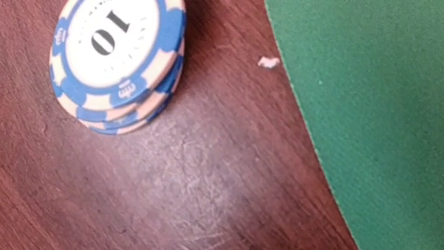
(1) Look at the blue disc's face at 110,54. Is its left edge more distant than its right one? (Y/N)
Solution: Y
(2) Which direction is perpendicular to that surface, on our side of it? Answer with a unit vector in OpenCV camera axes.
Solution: x=-0.21, y=0.01, z=-0.98
